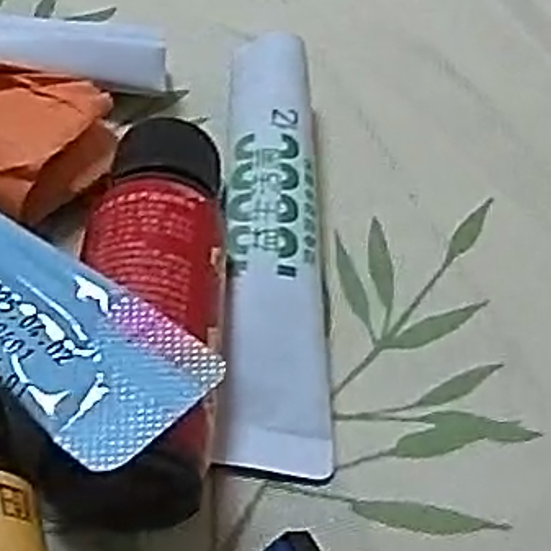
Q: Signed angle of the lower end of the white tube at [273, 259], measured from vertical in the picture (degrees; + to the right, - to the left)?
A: 2
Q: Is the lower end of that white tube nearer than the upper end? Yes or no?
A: Yes.
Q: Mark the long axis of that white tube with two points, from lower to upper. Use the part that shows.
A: [275, 483] and [262, 35]
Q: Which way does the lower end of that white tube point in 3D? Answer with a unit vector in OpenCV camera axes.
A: x=0.02, y=0.85, z=-0.53
